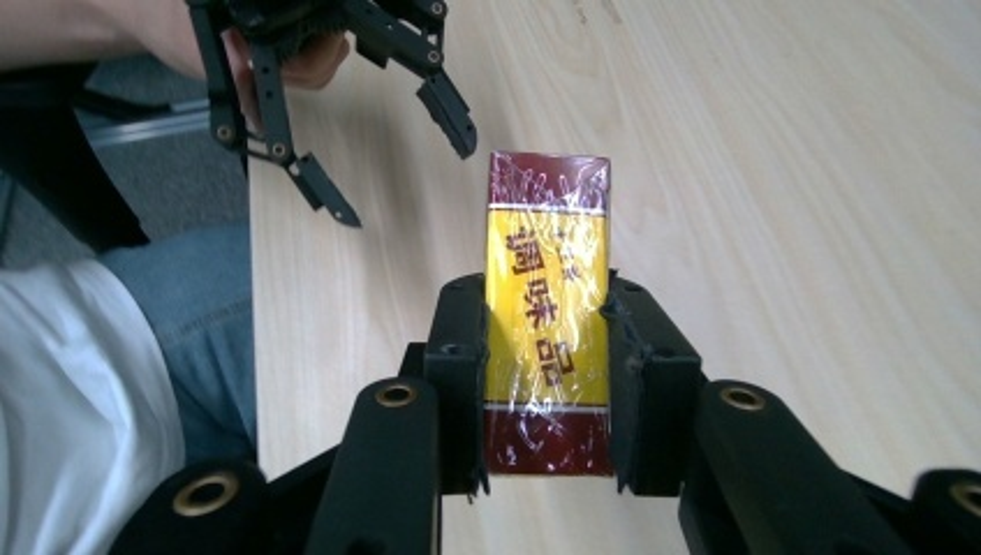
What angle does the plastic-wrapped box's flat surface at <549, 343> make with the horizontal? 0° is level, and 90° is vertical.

12 degrees

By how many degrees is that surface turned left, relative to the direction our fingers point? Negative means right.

-1

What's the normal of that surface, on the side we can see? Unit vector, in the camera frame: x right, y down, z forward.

[0.02, -0.23, -0.97]

